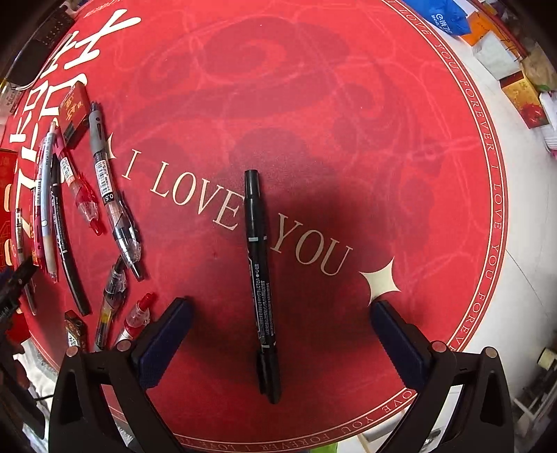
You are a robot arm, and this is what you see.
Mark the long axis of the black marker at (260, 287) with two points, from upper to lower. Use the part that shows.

(252, 169) and (273, 403)

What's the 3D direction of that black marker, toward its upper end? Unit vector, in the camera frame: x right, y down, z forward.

x=-0.06, y=-1.00, z=-0.04

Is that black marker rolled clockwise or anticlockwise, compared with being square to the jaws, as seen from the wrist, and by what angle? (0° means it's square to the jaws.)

4° anticlockwise

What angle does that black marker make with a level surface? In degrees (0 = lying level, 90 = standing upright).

1°

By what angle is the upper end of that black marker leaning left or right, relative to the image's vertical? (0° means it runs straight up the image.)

5° left

